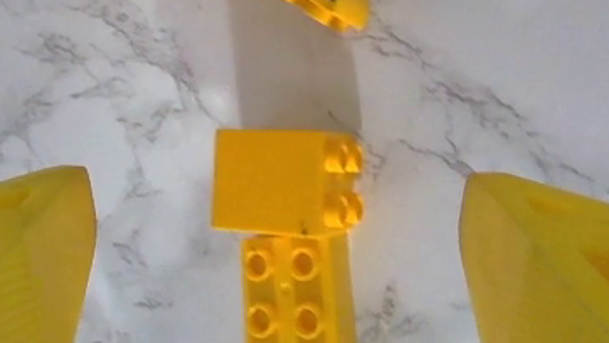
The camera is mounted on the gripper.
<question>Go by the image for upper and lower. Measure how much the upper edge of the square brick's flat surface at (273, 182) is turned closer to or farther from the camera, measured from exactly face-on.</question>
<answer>0°</answer>
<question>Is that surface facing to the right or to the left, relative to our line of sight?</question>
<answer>To the left</answer>
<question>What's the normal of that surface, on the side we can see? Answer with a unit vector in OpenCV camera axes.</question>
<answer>[-0.38, 0.00, -0.93]</answer>
